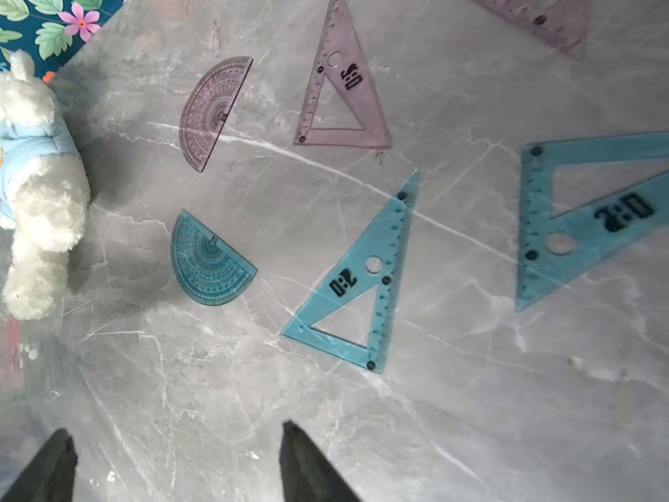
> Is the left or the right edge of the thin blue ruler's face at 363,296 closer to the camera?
The right edge.
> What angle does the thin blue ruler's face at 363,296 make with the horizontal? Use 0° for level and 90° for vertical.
0°.
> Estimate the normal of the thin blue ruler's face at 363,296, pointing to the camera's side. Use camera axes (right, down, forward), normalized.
[-0.33, -0.12, -0.94]
